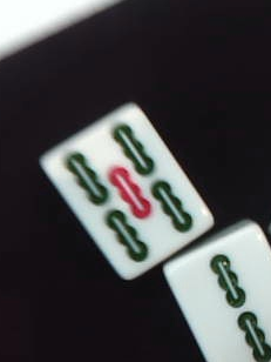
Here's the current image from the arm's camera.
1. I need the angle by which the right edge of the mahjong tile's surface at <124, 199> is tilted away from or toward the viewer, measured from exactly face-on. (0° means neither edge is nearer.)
4° toward
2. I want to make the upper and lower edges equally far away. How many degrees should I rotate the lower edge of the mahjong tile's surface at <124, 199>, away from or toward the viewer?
0°
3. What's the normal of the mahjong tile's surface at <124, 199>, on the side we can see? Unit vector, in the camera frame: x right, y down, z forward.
x=-0.05, y=-0.03, z=-1.00
